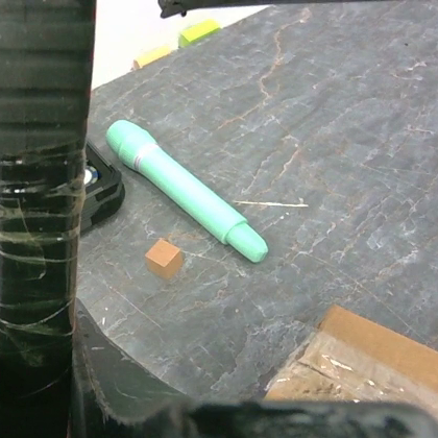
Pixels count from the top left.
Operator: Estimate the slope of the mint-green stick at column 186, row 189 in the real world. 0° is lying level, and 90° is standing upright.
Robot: 4 degrees
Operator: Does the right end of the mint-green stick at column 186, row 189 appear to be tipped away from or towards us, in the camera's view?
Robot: towards us
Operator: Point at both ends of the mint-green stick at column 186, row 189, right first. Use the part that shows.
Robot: column 265, row 257 and column 110, row 126
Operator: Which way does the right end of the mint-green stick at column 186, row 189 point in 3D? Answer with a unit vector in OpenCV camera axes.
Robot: x=0.68, y=0.61, z=-0.41
